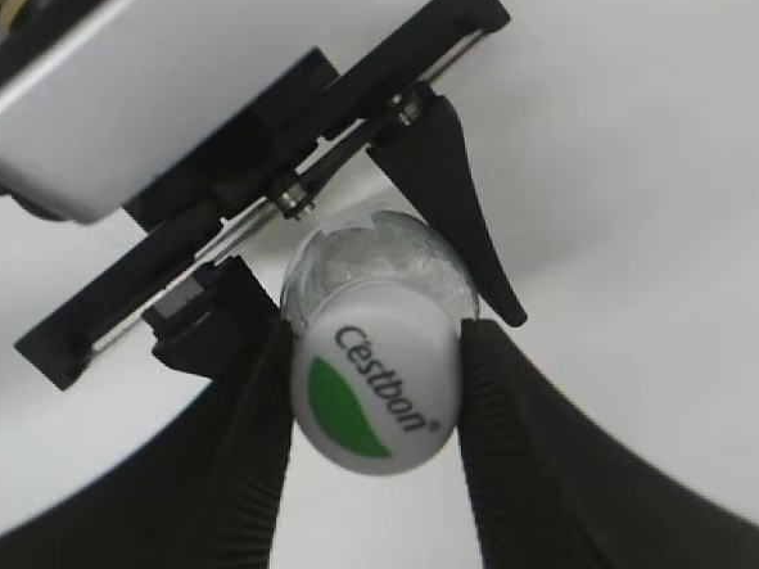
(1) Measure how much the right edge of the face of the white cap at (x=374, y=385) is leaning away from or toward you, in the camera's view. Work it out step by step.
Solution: Normal (right, down, forward): x=-0.12, y=0.23, z=-0.97
Result: 8° toward me
